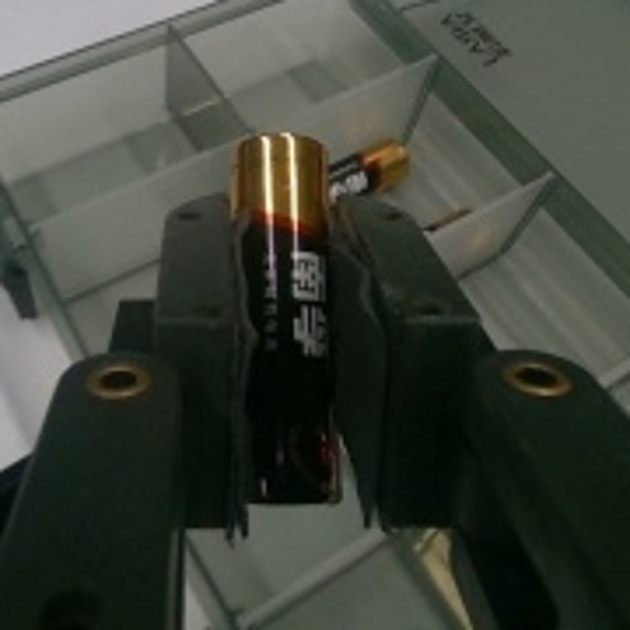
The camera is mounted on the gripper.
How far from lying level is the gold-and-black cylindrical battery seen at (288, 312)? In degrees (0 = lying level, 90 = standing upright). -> 12 deg
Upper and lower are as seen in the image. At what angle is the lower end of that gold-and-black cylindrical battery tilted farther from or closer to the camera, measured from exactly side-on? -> 14 deg closer to the camera
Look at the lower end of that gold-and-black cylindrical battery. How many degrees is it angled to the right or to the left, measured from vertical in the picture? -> 2 deg to the right
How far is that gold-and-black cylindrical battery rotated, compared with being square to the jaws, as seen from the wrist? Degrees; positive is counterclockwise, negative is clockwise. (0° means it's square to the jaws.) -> 1
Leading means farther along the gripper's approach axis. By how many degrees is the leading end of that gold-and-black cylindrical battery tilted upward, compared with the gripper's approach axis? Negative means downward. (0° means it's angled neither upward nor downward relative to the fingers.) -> 51
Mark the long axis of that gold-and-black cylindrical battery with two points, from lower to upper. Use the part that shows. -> (296, 502) and (281, 134)
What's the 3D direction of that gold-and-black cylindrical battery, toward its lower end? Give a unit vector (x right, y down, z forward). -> x=0.04, y=0.97, z=-0.23
